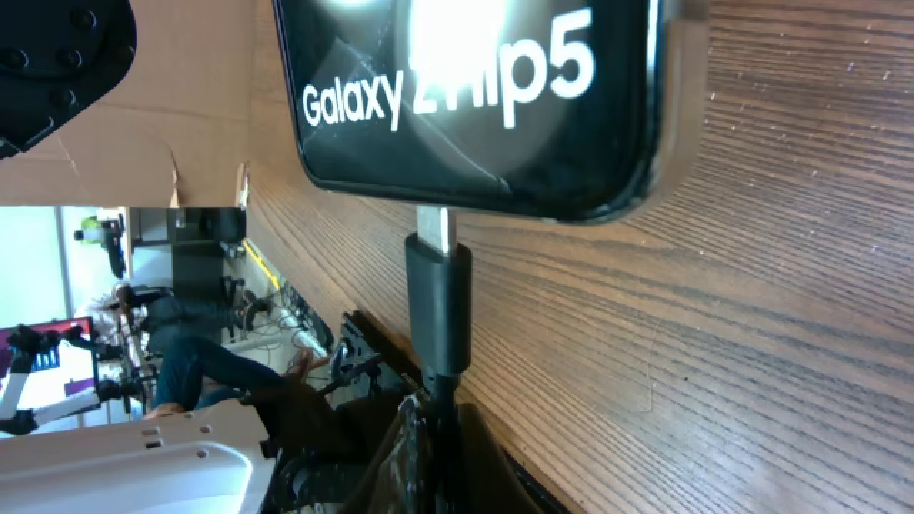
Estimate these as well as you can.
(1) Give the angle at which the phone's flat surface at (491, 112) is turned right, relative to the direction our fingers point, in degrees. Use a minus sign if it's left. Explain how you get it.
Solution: Normal (right, down, forward): (-0.70, 0.26, -0.67)
Fingers: (0.00, -0.42, 0.91)
Result: -44
